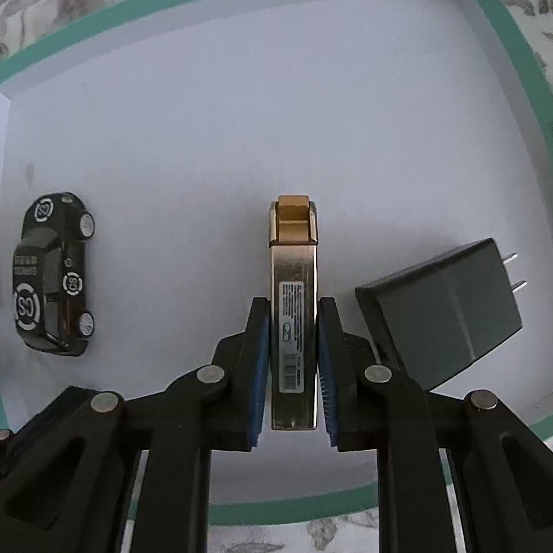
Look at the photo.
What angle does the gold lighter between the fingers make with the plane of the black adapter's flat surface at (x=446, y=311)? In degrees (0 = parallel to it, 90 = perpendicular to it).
1 deg
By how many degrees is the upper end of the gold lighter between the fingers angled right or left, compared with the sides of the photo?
0 deg
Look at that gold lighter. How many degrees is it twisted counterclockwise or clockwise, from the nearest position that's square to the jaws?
0 deg
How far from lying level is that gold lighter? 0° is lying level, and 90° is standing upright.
0 deg
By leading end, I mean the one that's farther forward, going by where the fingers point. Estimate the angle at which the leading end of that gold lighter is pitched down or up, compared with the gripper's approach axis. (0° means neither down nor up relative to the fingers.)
Up by 64 deg
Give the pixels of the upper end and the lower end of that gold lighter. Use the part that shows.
(x=294, y=195) and (x=293, y=430)
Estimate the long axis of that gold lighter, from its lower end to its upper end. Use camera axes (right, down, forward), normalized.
(0.01, -1.00, 0.03)
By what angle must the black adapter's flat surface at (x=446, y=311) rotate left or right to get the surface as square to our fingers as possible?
Turn it left by 3 deg
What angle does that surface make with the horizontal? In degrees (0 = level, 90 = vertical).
5 deg
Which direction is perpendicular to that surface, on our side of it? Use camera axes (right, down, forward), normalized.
(0.02, -0.05, -1.00)
